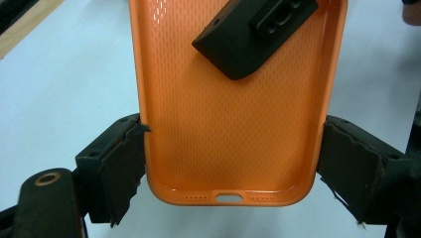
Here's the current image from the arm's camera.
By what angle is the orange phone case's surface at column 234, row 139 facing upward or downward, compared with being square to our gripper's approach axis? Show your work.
Normal (right, down, forward): (-0.01, 0.07, -1.00)
Fingers: (0.00, -0.30, 0.95)
Result: up by 13 degrees

